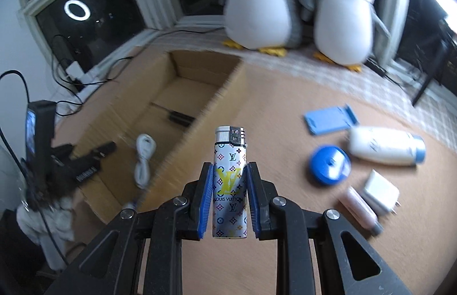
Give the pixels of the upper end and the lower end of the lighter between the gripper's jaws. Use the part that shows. column 232, row 126 and column 229, row 238
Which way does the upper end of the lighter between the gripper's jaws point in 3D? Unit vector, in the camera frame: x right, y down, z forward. x=0.03, y=-0.98, z=0.20
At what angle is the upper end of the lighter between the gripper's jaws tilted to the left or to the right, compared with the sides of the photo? Right by 1°.
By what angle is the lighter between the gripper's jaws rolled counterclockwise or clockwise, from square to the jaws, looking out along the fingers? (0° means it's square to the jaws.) CW by 2°.
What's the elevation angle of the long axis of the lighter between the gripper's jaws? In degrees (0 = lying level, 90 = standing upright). 18°.
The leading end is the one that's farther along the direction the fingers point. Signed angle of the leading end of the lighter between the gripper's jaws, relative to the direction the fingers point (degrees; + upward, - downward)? 55
